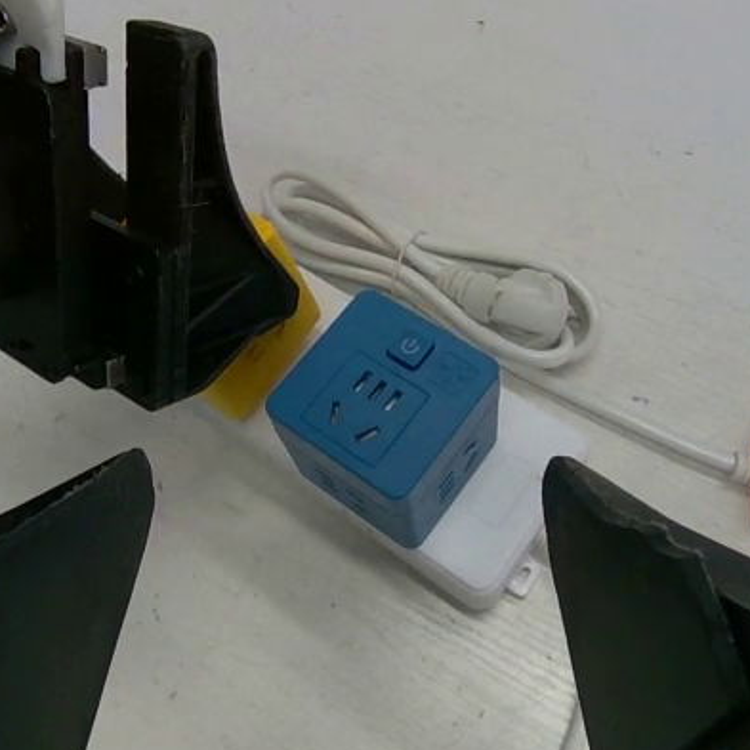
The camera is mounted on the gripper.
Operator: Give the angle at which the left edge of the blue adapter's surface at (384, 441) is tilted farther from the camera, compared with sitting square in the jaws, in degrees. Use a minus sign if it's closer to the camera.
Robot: 8
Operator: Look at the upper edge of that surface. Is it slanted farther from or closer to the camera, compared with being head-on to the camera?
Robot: Farther
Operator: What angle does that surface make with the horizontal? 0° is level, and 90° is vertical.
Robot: 2 degrees
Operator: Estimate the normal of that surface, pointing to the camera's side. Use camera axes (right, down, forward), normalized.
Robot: [-0.14, -0.44, -0.89]
